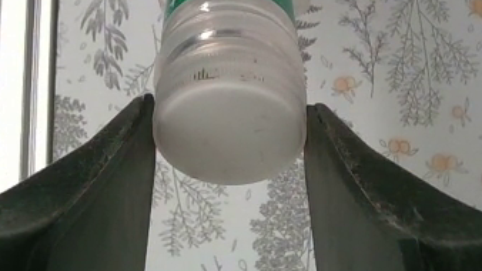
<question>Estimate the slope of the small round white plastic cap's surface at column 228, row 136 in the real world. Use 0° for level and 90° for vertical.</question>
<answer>49°</answer>
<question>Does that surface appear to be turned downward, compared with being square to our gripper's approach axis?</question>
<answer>nope</answer>
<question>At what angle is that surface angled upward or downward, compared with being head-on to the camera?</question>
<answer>46° down</answer>
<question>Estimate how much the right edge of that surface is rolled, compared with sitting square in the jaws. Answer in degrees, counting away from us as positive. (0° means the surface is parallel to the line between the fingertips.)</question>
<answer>2</answer>
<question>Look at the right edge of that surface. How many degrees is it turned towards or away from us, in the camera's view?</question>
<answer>2° away</answer>
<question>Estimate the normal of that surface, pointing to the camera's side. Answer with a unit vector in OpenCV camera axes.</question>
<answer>(0.04, 0.72, -0.69)</answer>
